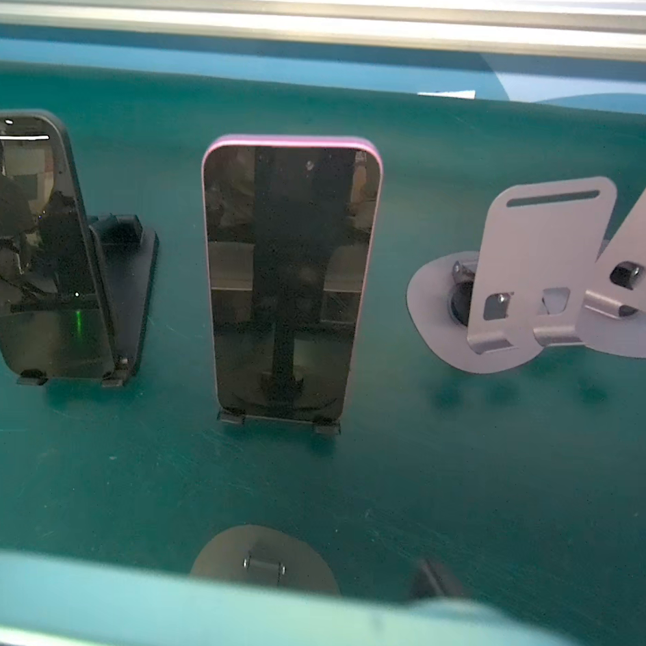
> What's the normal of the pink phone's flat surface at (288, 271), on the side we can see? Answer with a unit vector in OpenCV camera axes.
(-0.02, 0.61, -0.79)
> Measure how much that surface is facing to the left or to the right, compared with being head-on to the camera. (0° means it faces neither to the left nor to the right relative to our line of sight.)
5 deg left
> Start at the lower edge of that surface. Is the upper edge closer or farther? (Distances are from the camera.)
closer
